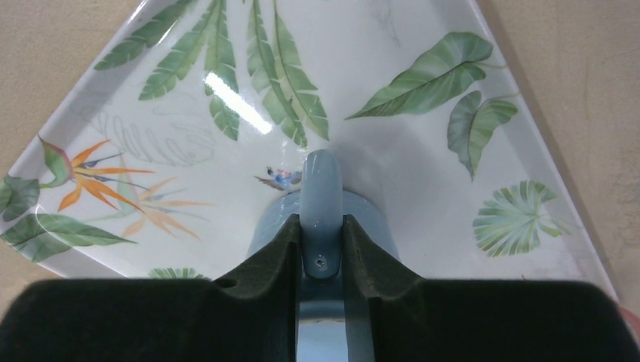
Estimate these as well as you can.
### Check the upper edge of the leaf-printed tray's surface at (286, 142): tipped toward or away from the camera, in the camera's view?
toward the camera

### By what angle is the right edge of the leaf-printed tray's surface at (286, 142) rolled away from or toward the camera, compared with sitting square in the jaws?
0°

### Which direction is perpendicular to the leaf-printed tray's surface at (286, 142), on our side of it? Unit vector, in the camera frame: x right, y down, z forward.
(-0.01, 0.58, -0.82)

